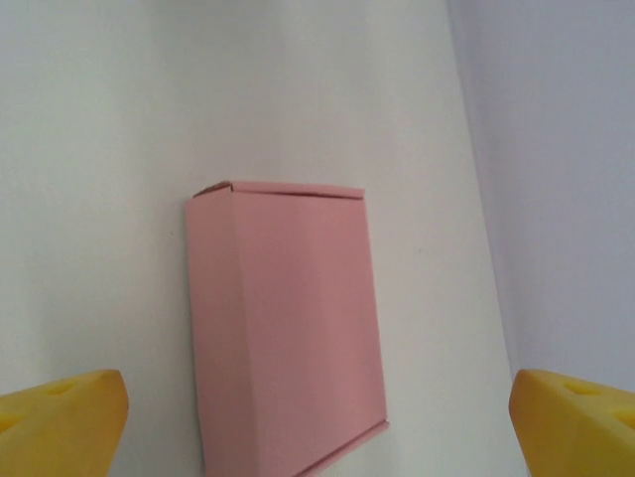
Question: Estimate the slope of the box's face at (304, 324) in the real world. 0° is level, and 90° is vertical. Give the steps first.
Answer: Normal (right, down, forward): (0.72, -0.11, -0.69)
Up: (0.70, -0.12, -0.70)
Result: 1°.

